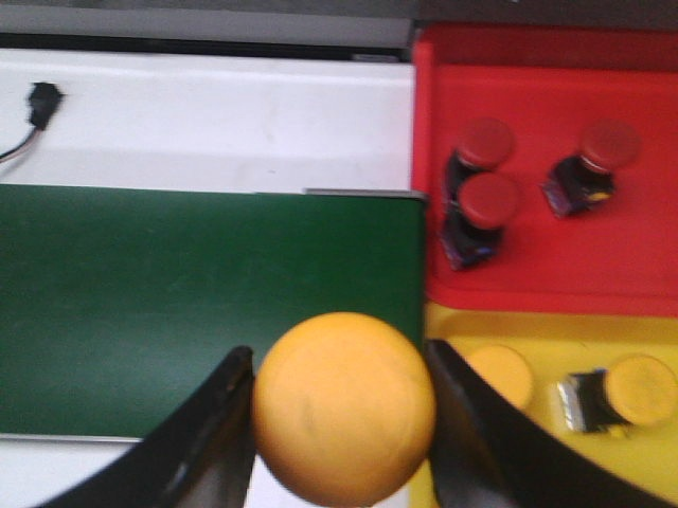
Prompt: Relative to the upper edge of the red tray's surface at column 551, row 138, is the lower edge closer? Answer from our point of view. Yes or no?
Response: Yes

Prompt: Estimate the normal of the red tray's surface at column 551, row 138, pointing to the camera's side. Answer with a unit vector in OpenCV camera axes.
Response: [-0.01, -0.41, -0.91]

